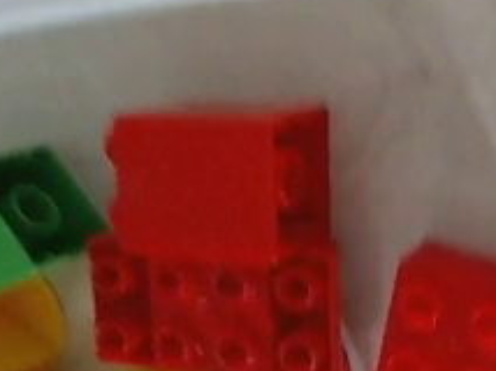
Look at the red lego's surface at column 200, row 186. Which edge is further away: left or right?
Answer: the left edge
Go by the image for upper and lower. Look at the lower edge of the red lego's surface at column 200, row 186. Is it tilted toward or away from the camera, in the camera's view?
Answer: away from the camera
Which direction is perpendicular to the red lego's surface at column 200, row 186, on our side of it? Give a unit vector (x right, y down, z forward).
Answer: [-0.45, 0.19, -0.87]
